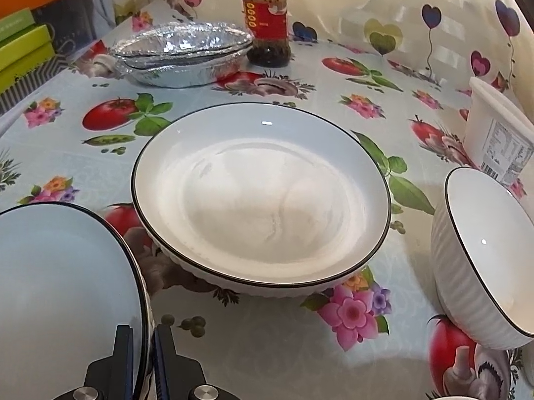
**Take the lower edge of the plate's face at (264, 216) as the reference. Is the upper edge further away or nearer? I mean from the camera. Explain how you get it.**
Normal (right, down, forward): [0.10, -0.69, -0.72]
Result: further away

